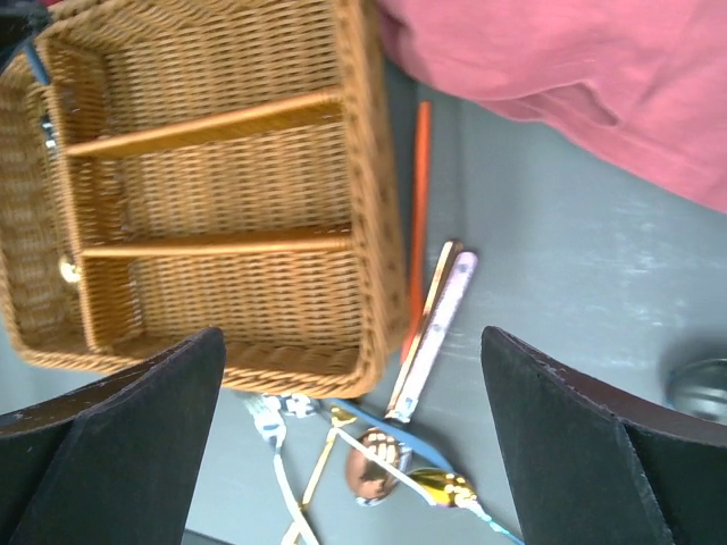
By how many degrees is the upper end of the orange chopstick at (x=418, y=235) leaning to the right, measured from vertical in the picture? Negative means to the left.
3
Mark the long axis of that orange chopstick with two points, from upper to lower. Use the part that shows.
(x=424, y=101) and (x=412, y=362)
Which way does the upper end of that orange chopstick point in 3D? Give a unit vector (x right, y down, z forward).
x=0.02, y=-0.98, z=-0.17
